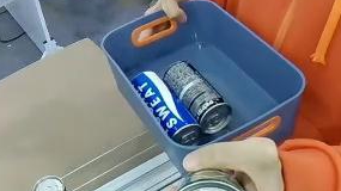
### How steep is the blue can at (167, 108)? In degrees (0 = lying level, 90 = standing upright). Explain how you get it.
Ends: lower (194, 143); upper (139, 73)
Axis, upper to lower (right, down, forward): [0.47, 0.58, -0.66]
Up: [-0.03, -0.69, -0.72]
Result: 3°

